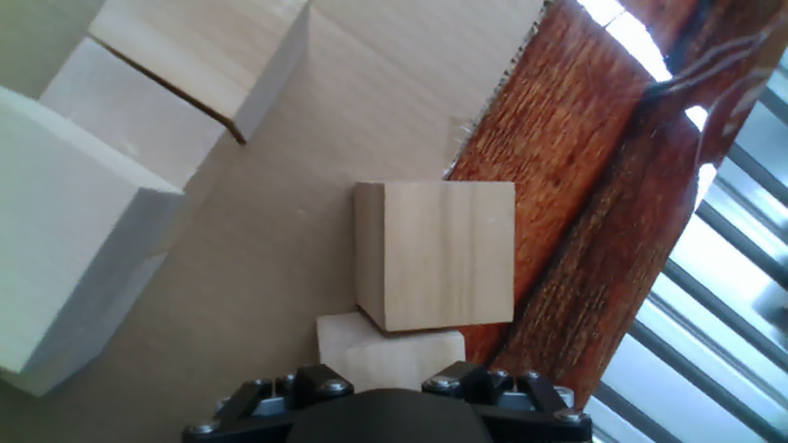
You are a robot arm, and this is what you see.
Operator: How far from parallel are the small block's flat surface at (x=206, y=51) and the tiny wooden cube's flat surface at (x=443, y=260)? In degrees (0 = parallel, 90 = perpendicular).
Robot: 6 degrees.
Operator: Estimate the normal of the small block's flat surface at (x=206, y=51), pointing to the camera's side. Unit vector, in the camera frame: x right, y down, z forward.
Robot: (0.16, 0.01, -0.99)
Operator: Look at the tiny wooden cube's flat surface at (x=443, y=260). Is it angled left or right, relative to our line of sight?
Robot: Right.
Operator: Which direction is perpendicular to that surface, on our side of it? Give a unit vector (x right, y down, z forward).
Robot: (0.26, 0.05, -0.97)
